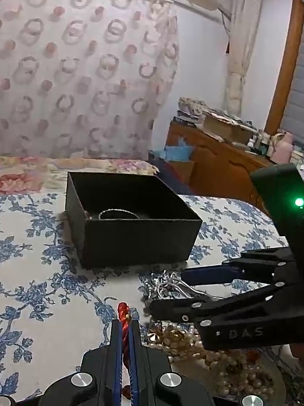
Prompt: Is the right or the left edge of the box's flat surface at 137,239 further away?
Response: the right edge

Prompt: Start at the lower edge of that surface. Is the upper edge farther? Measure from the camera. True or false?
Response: false

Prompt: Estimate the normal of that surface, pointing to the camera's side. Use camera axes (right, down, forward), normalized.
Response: (0.38, 0.47, -0.79)

